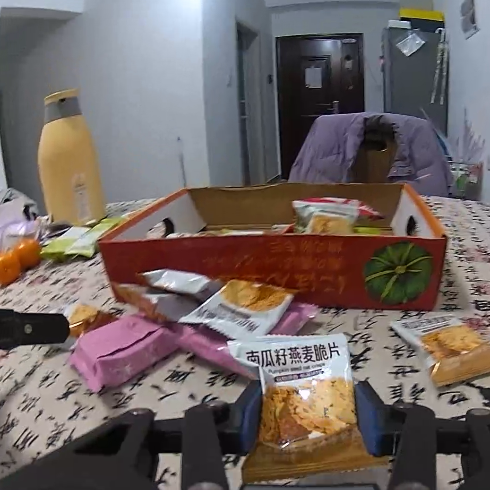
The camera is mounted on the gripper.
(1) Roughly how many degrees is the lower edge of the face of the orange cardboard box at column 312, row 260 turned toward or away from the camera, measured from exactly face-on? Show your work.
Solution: Normal (right, down, forward): [-0.25, 0.41, -0.88]
Result: Away by 27 degrees.
